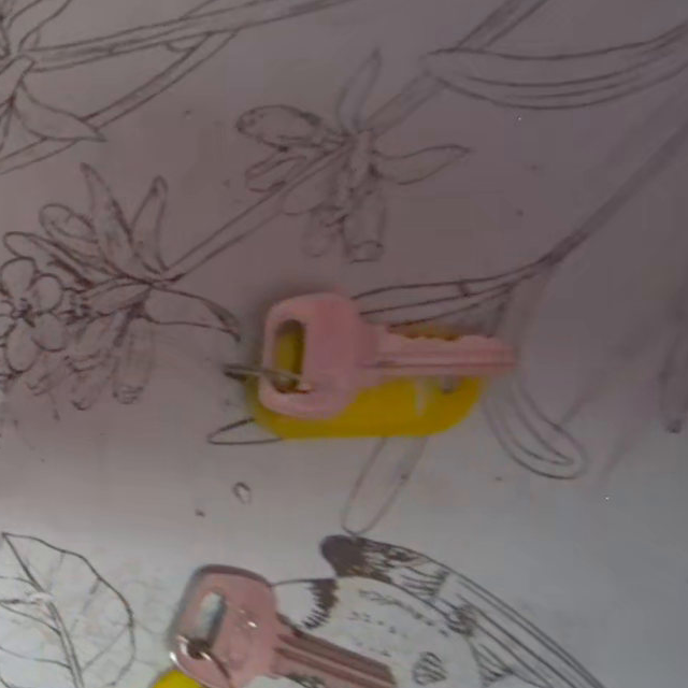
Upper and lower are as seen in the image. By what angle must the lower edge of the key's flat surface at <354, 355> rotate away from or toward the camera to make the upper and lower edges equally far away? Turn it 7° toward the camera
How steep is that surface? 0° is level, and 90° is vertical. 2°
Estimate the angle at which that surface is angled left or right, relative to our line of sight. 37° right
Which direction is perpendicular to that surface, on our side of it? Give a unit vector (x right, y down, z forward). [0.59, 0.09, -0.81]
